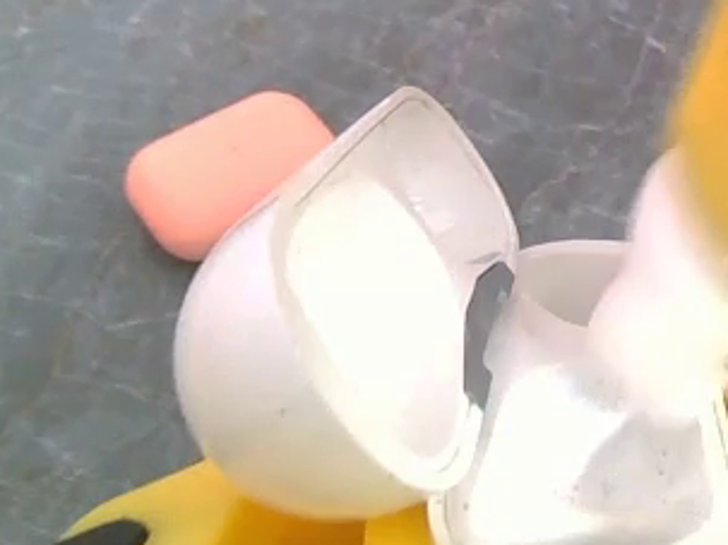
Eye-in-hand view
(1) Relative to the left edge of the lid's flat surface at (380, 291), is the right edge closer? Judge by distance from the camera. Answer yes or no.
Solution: No.
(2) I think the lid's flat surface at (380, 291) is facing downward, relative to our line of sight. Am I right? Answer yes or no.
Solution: No.
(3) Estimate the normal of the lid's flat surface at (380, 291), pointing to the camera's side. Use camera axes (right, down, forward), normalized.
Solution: (0.65, -0.60, -0.47)
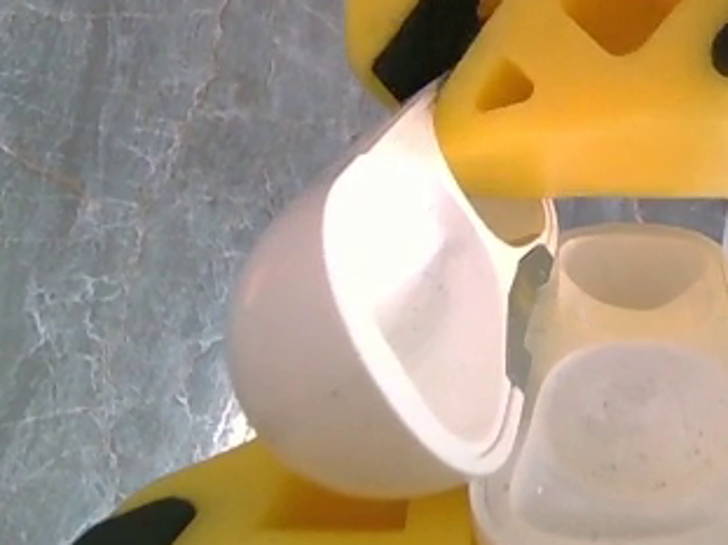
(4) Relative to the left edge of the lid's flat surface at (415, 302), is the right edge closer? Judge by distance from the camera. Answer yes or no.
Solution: No.
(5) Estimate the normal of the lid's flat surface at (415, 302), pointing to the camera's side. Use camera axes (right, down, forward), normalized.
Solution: (0.70, -0.49, -0.52)
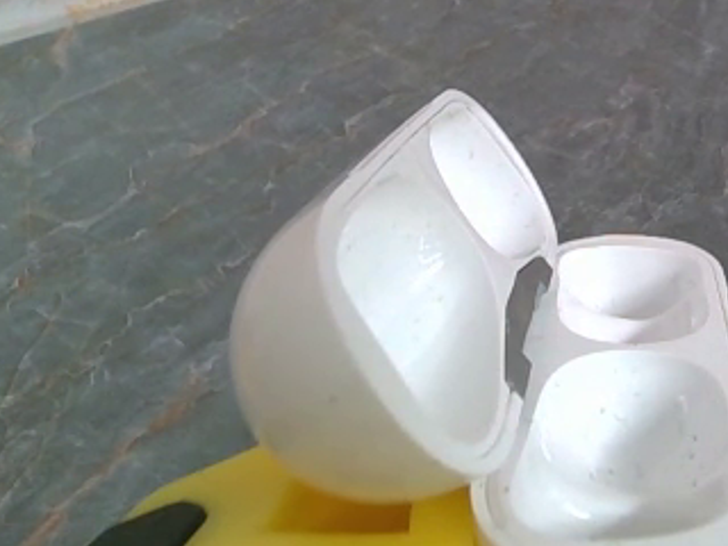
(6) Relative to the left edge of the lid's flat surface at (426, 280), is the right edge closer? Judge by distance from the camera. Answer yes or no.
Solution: No.
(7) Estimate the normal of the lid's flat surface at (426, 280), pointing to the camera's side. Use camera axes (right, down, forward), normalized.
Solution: (0.67, -0.42, -0.62)
